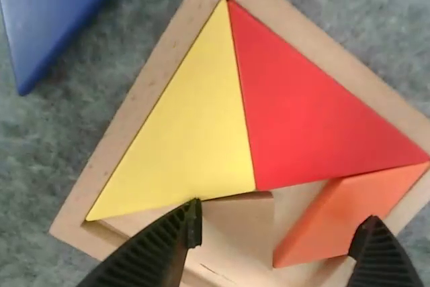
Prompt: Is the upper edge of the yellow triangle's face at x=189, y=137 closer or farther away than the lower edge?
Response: Closer

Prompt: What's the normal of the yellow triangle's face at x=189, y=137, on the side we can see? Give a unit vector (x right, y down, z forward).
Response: x=0.00, y=0.27, z=-0.96

